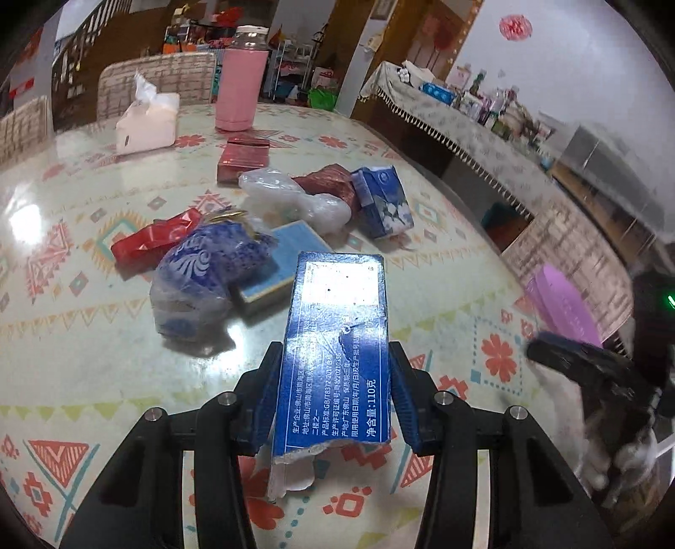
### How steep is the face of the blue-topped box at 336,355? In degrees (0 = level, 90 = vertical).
13 degrees

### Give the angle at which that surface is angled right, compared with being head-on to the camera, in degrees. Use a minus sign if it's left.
4

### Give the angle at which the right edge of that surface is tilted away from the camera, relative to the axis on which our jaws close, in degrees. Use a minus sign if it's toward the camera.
3

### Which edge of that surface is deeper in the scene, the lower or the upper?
the upper edge

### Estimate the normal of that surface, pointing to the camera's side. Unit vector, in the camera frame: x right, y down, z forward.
x=0.07, y=-0.67, z=-0.74

